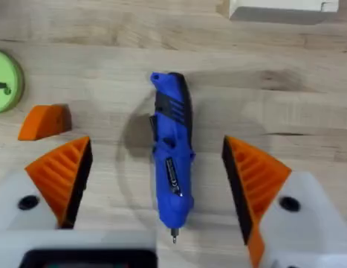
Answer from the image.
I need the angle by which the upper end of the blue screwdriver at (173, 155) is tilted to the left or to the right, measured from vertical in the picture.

0°

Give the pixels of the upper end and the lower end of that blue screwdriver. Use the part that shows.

(172, 72) and (173, 243)

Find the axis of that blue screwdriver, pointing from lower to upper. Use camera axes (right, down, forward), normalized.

(-0.01, -1.00, -0.04)

